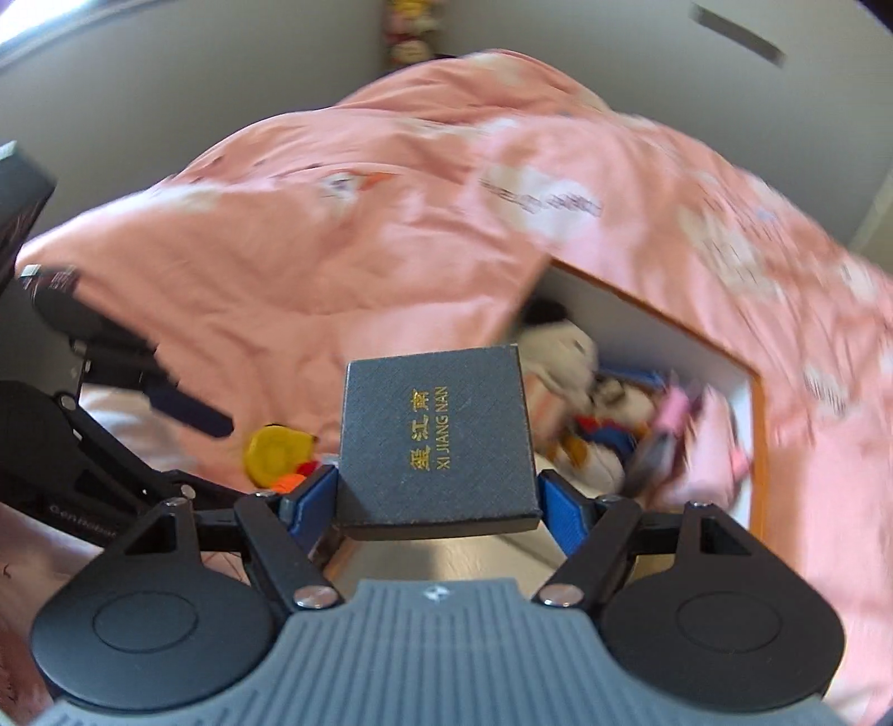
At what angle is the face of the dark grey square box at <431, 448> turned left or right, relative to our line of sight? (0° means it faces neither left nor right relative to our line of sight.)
Left by 9 deg
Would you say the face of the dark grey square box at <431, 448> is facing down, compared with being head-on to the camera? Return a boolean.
False
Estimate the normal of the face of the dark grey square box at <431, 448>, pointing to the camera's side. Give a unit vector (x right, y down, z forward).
[-0.11, -0.56, -0.82]
